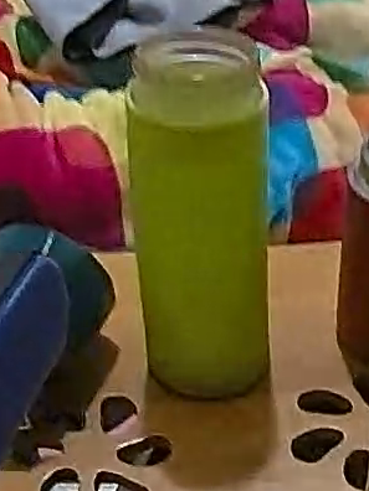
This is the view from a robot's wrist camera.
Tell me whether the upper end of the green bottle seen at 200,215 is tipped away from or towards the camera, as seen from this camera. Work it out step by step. Ends: upper 198,30; lower 210,398
Axis, lower to upper (right, down, forward): [-0.03, -0.81, -0.58]
Result: Towards the camera.
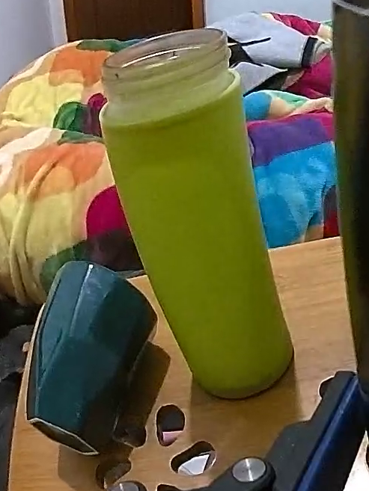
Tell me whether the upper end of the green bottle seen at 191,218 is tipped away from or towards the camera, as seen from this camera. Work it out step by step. Ends: upper 156,36; lower 255,393
Axis, lower to upper (right, down, forward): [-0.29, -0.80, -0.53]
Result: Towards the camera.
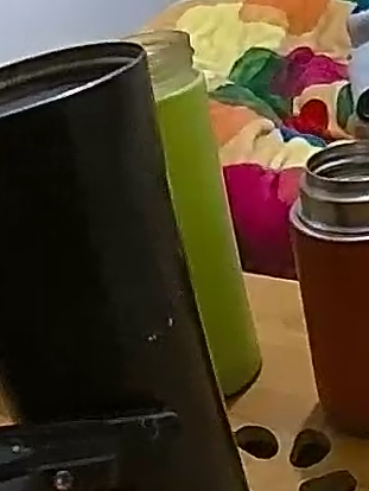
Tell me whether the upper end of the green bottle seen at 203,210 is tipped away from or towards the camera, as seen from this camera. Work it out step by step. Ends: upper 168,25; lower 246,395
Axis, lower to upper (right, down, forward): [-0.22, -0.88, -0.43]
Result: Towards the camera.
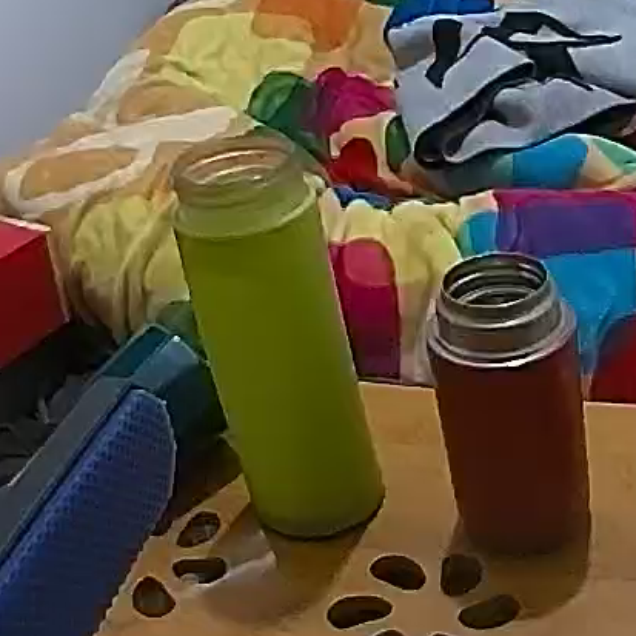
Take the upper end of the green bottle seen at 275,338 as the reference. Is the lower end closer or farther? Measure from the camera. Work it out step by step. Ends: lower 330,535; upper 230,138
Axis, upper to lower (right, down, forward): [0.18, 0.86, 0.48]
Result: Farther.
